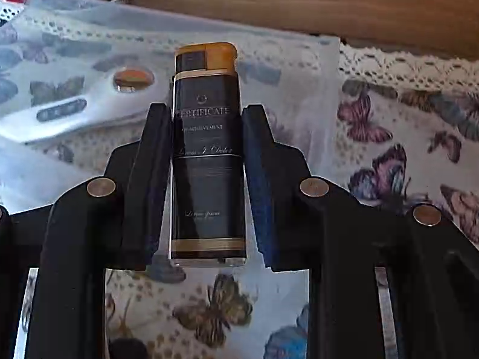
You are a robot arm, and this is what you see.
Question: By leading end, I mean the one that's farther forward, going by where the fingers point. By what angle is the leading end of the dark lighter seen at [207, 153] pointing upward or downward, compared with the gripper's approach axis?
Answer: Up by 37°.

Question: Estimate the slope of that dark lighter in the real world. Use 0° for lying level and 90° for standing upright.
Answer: 18°.

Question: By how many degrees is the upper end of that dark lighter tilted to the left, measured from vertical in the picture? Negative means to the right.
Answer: 0

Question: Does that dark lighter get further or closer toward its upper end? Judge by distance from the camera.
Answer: Further.

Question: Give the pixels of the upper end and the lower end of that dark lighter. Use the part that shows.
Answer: [207, 41] and [206, 263]

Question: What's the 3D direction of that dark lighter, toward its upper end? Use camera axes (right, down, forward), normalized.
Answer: [-0.03, -0.97, 0.25]

